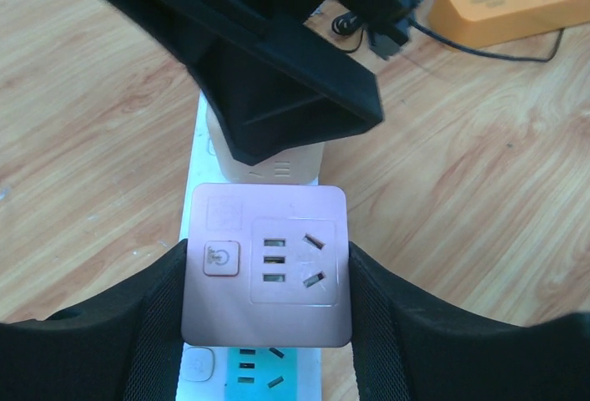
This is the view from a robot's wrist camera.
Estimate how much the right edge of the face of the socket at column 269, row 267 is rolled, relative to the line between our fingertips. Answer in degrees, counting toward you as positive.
-2

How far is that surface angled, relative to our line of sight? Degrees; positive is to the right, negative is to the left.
1

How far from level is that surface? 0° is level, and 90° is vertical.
7 degrees.

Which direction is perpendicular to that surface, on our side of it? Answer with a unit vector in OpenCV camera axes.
(0.09, -0.30, -0.95)

